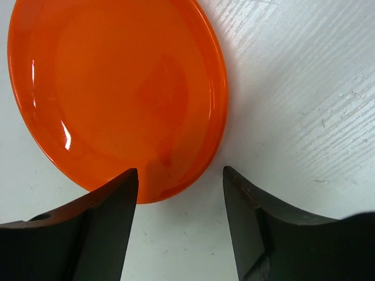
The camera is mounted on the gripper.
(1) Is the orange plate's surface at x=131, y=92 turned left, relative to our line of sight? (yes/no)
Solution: yes
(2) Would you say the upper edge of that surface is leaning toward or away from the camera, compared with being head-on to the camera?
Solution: toward
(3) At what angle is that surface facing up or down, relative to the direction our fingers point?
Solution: 31 deg up
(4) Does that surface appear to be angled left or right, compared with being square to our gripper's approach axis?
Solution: left
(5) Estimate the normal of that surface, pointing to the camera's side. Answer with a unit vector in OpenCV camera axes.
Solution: x=-0.29, y=0.31, z=-0.90
